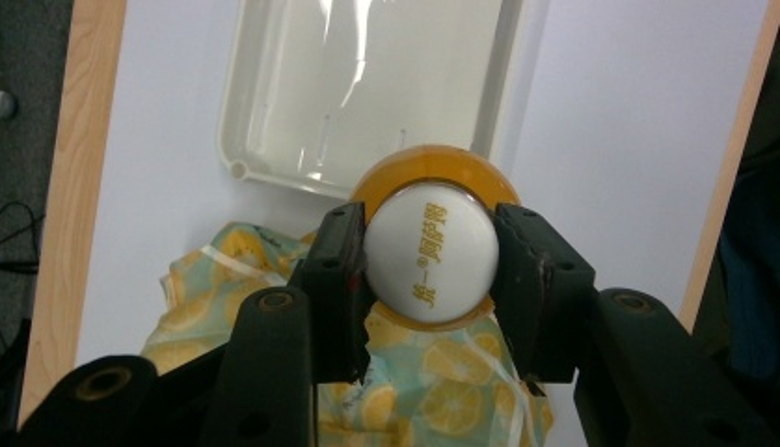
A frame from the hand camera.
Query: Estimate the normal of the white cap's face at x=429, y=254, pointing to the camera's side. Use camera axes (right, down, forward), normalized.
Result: (-0.14, 0.08, -0.99)
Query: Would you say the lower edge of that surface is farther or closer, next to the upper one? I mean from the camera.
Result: farther
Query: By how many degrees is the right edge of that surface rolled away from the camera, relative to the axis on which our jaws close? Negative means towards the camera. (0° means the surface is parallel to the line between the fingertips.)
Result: -8
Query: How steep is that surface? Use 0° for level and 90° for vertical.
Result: 2°
